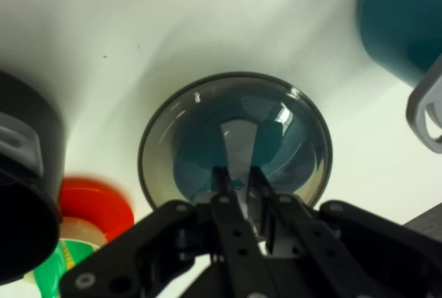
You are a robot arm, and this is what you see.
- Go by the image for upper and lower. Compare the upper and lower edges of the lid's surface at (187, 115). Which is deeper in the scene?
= lower
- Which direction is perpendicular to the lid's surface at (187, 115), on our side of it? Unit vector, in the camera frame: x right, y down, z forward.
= x=0.07, y=0.29, z=-0.95
